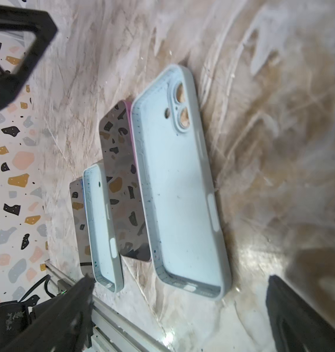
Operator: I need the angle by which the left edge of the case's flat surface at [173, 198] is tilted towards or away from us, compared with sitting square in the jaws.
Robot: away by 48°
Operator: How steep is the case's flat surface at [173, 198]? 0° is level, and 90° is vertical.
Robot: 1°
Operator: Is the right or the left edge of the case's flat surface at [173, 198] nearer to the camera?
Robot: right
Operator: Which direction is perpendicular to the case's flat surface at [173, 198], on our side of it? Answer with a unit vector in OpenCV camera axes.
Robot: [-0.77, 0.09, -0.63]
